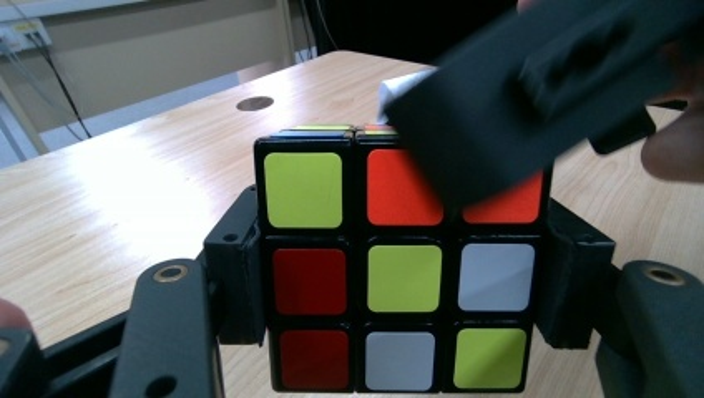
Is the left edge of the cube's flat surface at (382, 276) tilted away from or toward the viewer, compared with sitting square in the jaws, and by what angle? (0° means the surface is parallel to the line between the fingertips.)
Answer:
3 deg away
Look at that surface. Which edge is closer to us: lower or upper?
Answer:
Upper
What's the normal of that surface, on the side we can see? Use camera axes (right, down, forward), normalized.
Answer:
[-0.05, 0.25, -0.97]
